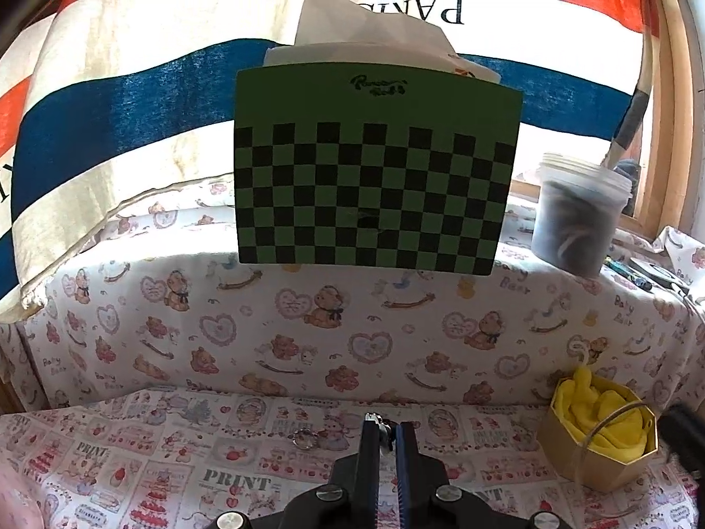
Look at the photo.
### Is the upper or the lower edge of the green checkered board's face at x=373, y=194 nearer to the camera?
Upper.

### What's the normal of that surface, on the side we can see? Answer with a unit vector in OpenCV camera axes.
x=-0.04, y=0.38, z=-0.92

